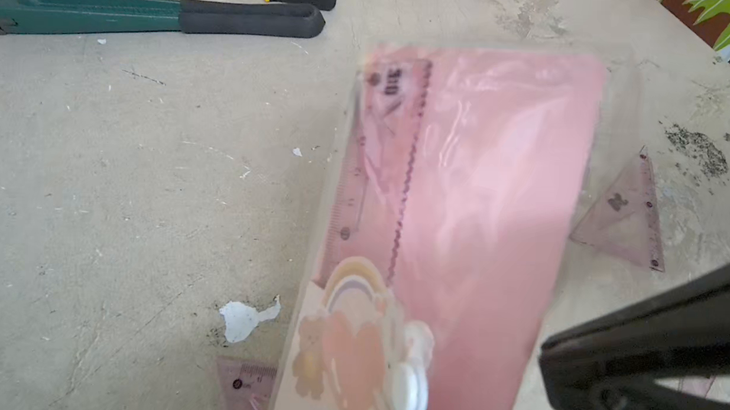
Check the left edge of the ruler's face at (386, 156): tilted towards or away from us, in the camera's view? away from us
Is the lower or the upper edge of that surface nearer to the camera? the lower edge
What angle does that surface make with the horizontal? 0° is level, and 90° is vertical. 51°
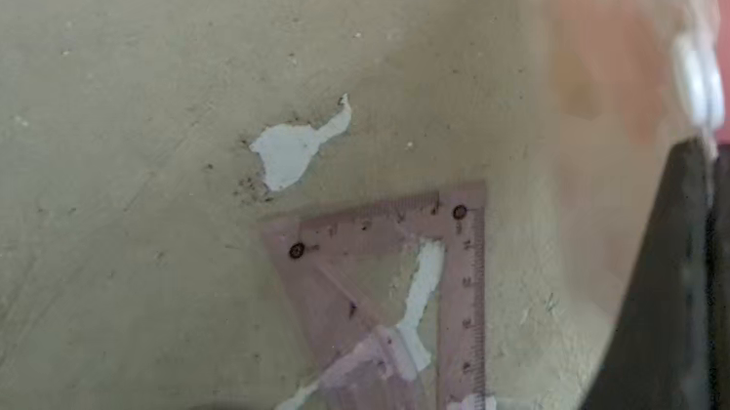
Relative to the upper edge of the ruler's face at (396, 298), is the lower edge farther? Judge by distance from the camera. nope
